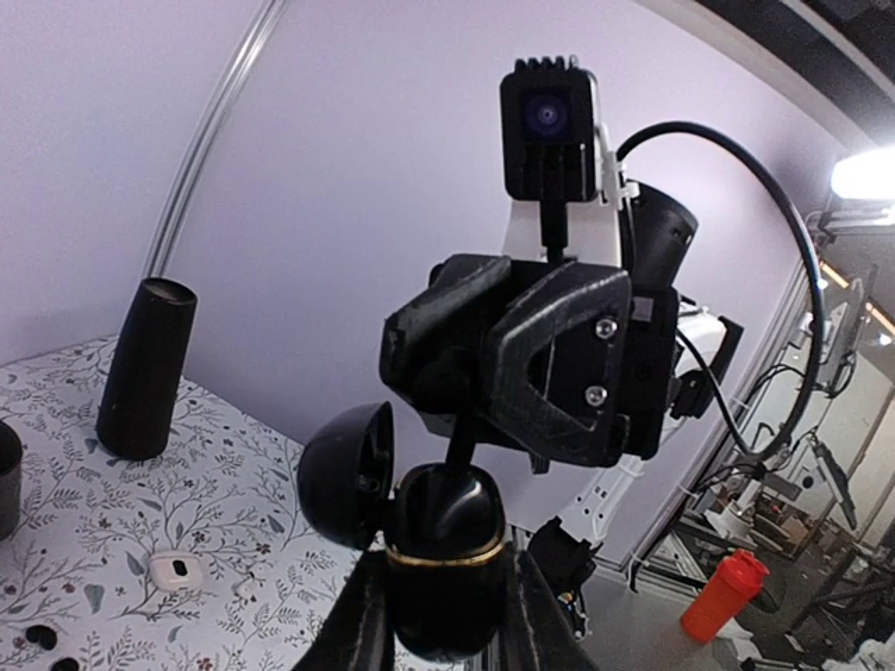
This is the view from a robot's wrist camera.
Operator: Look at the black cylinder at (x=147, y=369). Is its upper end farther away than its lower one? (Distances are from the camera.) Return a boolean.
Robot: False
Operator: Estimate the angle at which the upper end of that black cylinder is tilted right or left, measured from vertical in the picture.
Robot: Right by 12°.
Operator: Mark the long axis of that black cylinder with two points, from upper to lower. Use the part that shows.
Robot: (x=169, y=280) and (x=131, y=460)
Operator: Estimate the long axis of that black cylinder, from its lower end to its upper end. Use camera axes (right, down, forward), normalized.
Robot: (0.39, -0.91, -0.16)
